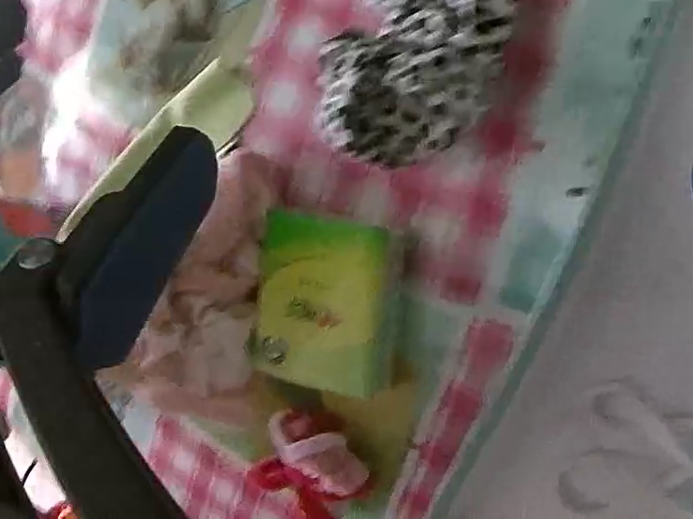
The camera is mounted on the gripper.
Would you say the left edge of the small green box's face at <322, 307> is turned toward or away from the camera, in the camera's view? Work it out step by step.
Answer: Normal (right, down, forward): [-0.47, 0.12, -0.87]
Result: Away from the camera.
